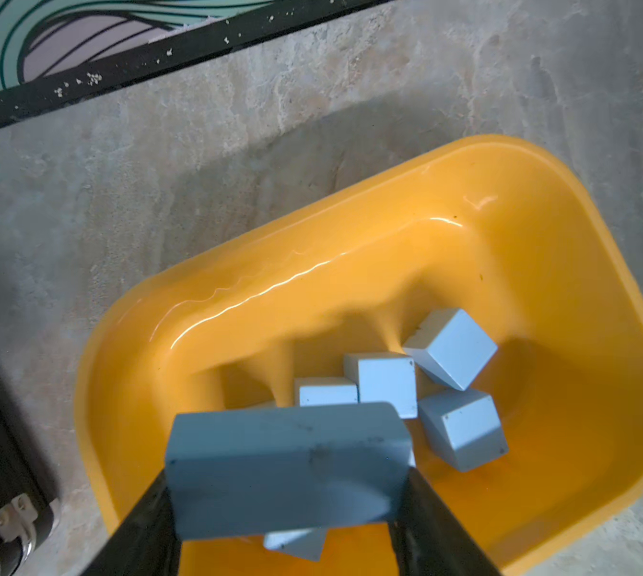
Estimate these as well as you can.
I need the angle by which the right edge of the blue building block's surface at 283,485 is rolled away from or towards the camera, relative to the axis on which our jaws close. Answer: away from the camera by 5 degrees
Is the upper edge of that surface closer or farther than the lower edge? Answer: closer
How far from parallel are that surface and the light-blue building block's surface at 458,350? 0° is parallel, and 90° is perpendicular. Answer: 19 degrees
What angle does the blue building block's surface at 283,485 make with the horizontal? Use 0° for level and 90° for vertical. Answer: 21 degrees
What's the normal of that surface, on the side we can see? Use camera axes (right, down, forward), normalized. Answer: (0.19, 0.22, -0.96)
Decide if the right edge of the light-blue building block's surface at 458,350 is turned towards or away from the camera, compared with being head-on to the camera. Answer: away from the camera
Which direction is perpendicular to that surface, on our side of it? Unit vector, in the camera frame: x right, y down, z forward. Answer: (0.21, -0.12, -0.97)
